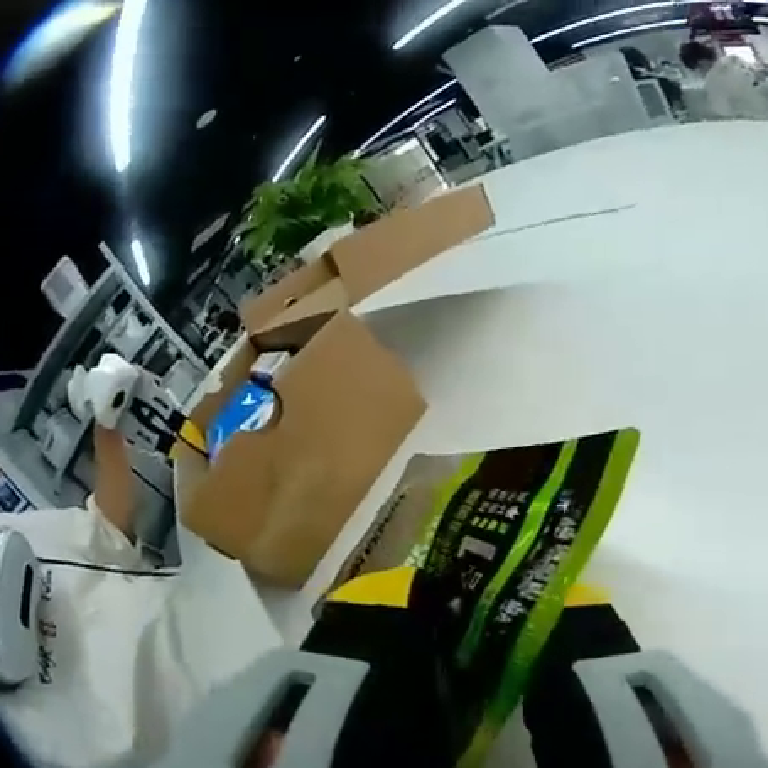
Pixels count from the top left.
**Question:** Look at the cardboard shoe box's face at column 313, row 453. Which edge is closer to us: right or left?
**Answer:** Left.

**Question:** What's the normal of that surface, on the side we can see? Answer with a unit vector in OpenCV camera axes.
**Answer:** x=0.47, y=-0.02, z=-0.88

